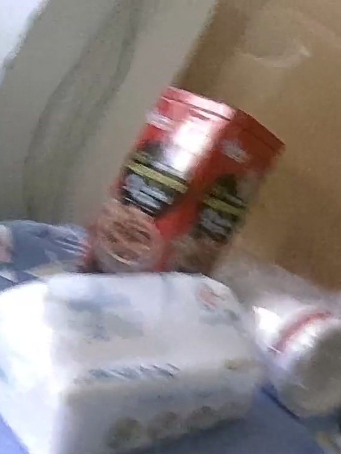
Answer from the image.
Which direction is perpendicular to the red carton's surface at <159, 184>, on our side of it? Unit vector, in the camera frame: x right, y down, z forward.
x=-0.57, y=-0.18, z=-0.80
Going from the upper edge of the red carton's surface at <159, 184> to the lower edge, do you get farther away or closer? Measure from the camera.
Closer
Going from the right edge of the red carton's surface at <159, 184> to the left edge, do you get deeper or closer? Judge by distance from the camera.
Deeper
